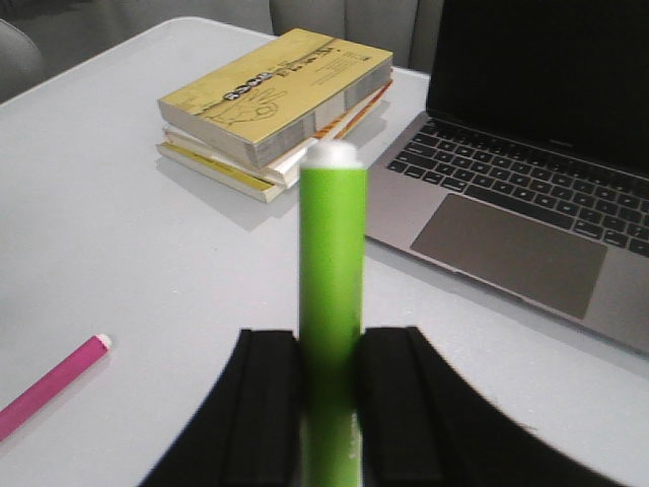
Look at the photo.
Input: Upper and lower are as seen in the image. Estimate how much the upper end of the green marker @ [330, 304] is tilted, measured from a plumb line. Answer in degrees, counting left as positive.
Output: -7
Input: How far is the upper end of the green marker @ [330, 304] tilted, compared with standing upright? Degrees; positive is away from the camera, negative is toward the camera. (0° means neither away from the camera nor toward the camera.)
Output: 31
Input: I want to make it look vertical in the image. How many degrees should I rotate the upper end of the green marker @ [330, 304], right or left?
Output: 0 deg
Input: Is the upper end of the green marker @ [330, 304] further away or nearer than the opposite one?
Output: nearer
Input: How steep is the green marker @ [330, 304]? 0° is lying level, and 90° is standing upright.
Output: 58 deg
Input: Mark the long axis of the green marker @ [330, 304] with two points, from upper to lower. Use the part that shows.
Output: [332, 141] and [329, 486]
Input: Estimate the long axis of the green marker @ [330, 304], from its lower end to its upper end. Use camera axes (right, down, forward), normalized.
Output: (0.01, -0.97, -0.26)
